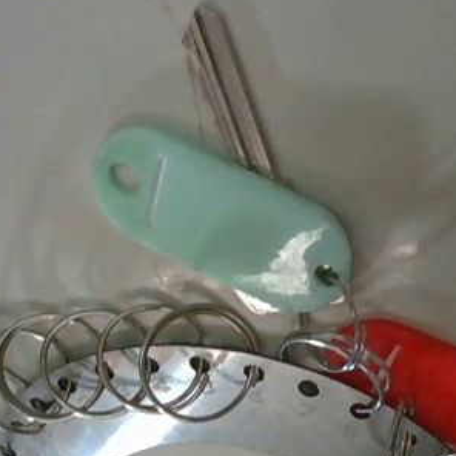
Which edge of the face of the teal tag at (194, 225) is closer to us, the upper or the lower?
upper
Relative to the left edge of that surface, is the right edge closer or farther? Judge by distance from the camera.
closer
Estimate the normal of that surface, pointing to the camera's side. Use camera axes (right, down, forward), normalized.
[-0.35, 0.41, -0.84]
